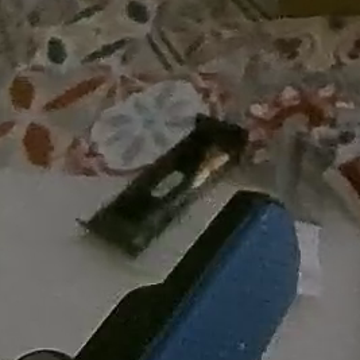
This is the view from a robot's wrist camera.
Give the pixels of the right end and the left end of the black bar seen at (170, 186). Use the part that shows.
(238, 120) and (103, 252)
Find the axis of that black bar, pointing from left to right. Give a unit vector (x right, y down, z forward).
(0.68, -0.63, 0.38)
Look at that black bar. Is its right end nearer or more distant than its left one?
more distant
